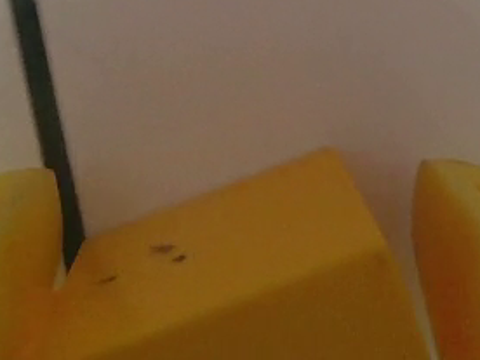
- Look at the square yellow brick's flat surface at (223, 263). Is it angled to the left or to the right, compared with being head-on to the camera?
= to the left
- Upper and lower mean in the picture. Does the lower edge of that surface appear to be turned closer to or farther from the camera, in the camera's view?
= closer to the camera
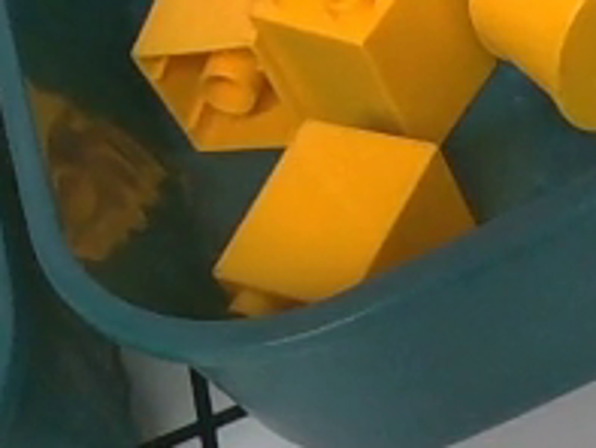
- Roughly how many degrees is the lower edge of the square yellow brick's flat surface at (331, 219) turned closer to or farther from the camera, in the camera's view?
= 38 deg closer to the camera
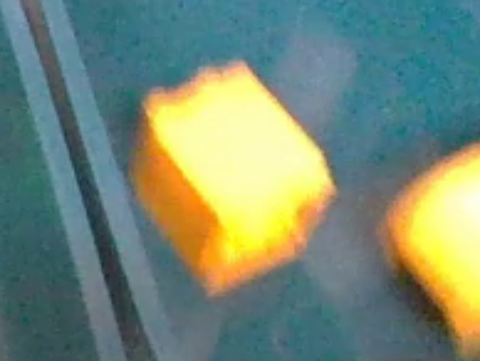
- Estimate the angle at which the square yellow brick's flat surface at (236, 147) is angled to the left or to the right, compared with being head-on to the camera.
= 12 deg to the right
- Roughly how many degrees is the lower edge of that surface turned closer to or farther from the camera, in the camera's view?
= 37 deg closer to the camera
